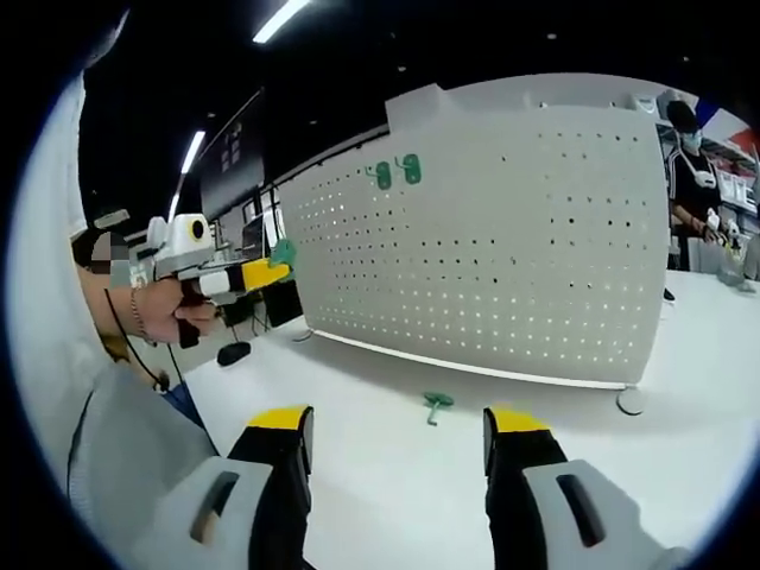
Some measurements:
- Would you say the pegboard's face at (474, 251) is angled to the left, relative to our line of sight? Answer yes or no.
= Yes.
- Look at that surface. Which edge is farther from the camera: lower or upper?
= The lower edge.
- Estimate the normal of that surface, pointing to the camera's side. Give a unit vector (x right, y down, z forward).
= [-0.61, 0.30, -0.74]
